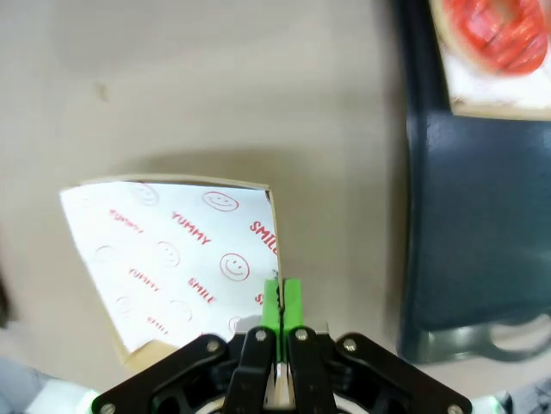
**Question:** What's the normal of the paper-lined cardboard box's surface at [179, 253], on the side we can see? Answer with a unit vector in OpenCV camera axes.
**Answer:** x=-0.15, y=0.33, z=-0.93

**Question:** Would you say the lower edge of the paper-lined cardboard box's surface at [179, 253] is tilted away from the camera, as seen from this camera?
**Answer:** Yes.

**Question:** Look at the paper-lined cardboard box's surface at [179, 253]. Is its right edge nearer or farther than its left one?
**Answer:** Nearer.

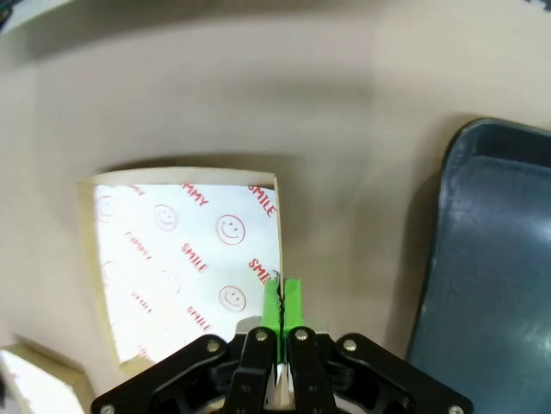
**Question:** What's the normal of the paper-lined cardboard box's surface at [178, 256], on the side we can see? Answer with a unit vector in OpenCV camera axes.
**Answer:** x=-0.19, y=0.17, z=-0.97

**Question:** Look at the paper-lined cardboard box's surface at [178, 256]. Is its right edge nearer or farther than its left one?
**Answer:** Nearer.

